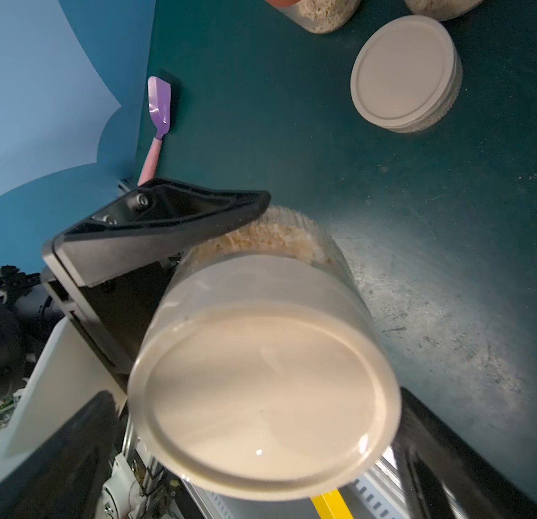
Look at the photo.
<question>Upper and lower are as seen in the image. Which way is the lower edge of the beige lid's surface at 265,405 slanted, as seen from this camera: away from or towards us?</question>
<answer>Away.</answer>
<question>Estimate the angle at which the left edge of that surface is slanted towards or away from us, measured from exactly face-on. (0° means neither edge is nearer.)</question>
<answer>Away by 3 degrees.</answer>
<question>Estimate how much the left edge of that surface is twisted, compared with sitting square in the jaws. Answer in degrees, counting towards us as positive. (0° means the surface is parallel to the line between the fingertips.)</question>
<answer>-5</answer>
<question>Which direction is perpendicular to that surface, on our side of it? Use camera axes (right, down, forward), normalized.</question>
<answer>[-0.01, 0.40, -0.91]</answer>
